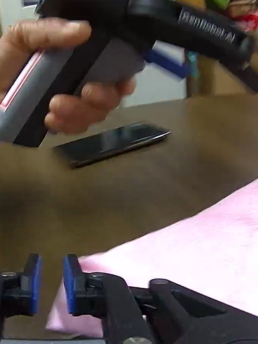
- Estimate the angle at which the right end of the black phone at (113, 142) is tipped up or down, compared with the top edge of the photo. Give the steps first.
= Ends: right (168, 127); left (57, 159)
Result: Up by 16°
